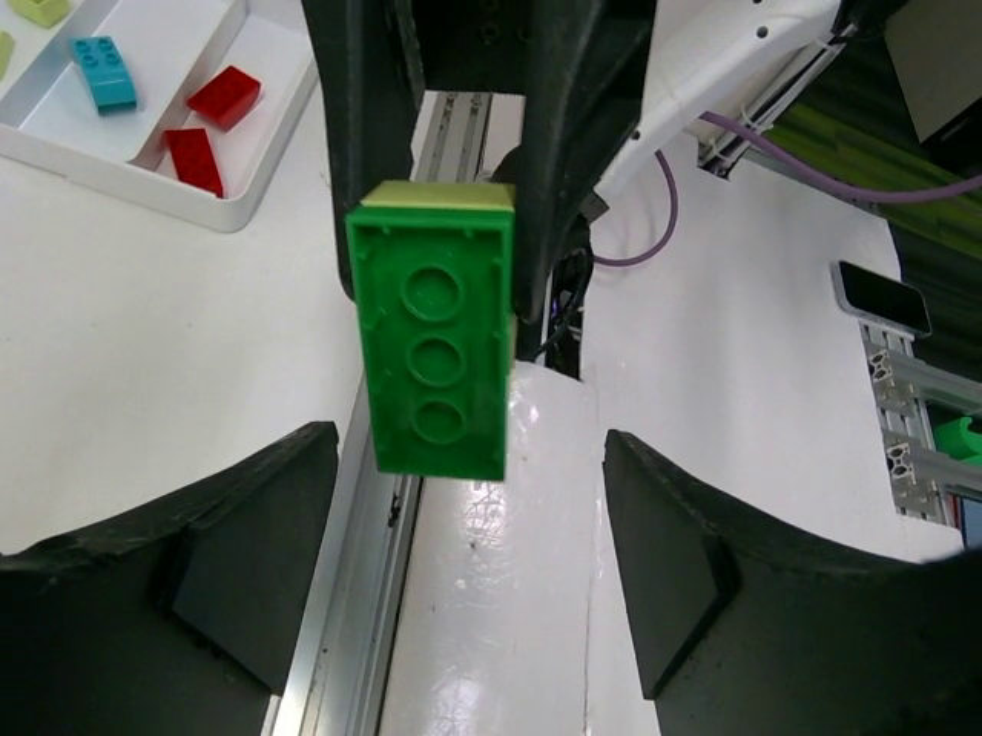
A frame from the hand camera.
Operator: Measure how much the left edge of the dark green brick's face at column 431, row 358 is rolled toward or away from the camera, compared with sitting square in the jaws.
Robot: away by 3°
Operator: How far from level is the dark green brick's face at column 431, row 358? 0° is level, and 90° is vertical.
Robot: 60°
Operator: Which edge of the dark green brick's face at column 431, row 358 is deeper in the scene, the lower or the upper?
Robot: lower
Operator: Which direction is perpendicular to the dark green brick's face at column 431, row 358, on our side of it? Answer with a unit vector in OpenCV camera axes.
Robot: [-0.07, 0.49, -0.87]
